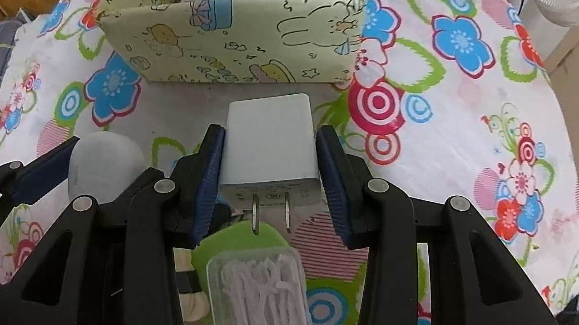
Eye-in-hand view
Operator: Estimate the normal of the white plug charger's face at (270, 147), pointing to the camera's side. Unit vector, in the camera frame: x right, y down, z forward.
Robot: (-0.10, -0.50, -0.86)
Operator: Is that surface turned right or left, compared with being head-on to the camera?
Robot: left
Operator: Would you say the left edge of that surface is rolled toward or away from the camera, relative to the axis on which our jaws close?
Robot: away
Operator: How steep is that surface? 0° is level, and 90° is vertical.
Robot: 16°
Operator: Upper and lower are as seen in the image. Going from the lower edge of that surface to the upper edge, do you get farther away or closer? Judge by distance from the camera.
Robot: farther away
